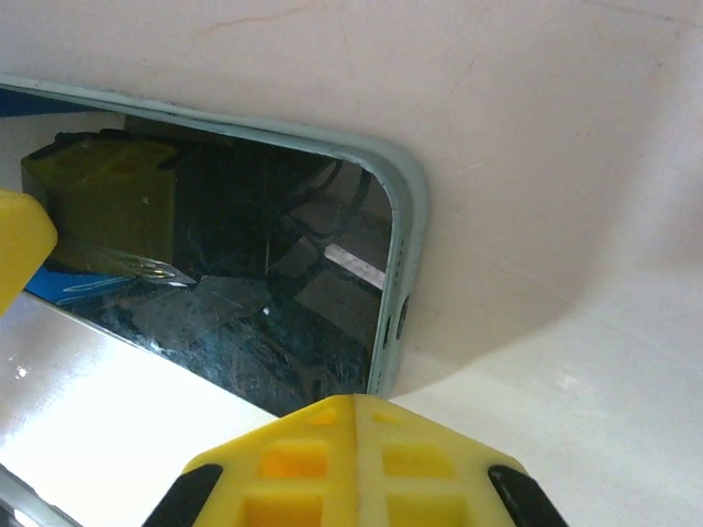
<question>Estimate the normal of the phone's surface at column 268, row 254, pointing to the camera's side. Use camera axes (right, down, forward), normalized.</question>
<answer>[-0.39, 0.31, -0.86]</answer>
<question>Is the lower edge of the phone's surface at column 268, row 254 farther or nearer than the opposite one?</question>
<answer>farther</answer>
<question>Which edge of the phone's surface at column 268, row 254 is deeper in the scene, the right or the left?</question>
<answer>left</answer>
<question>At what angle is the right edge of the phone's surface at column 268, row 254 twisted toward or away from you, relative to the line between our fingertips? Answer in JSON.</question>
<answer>{"direction": "toward", "degrees": 23}</answer>
